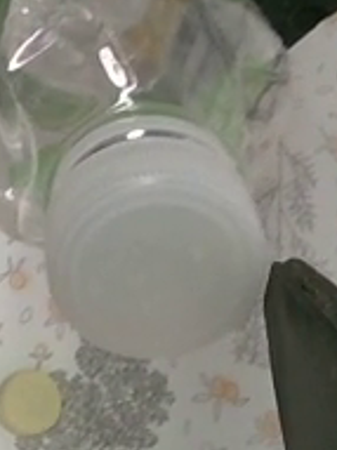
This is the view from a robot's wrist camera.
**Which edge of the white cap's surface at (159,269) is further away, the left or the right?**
Right.

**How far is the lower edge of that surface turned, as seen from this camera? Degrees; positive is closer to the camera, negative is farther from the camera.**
-33

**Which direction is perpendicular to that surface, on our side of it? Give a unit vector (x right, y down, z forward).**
x=0.15, y=0.51, z=-0.85

